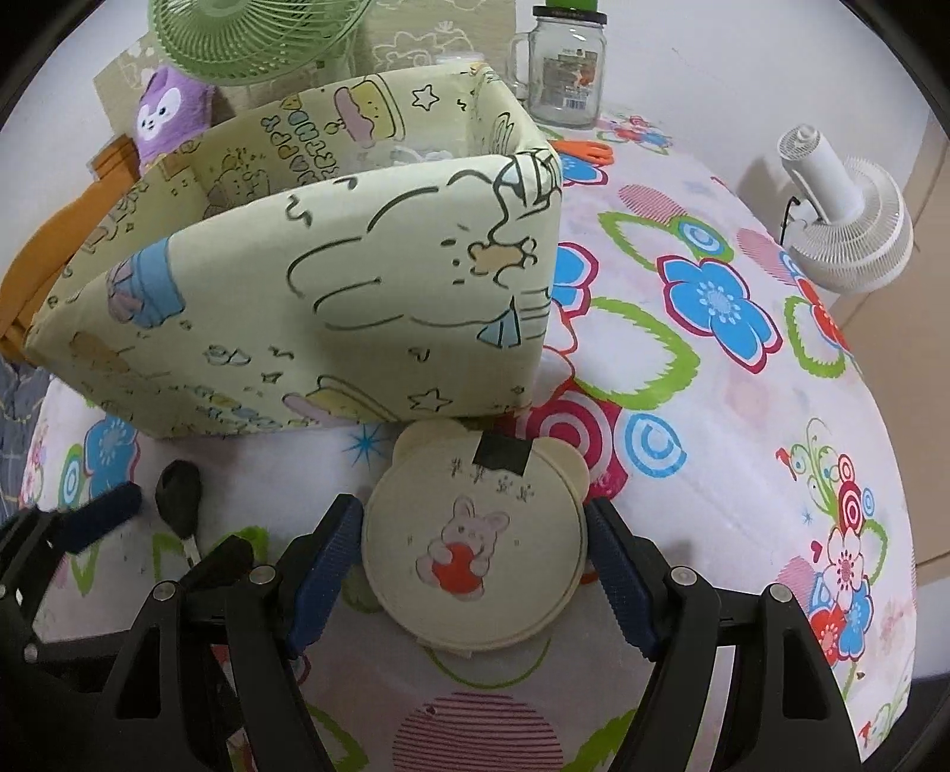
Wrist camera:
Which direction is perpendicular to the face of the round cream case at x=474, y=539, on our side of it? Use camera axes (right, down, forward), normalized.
x=-0.04, y=-0.52, z=-0.85
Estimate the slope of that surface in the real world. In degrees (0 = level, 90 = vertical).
1°.
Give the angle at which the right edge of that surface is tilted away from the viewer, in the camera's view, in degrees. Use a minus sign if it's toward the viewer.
-2
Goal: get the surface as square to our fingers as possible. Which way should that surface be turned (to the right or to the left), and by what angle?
Turn it to the right by 4°.
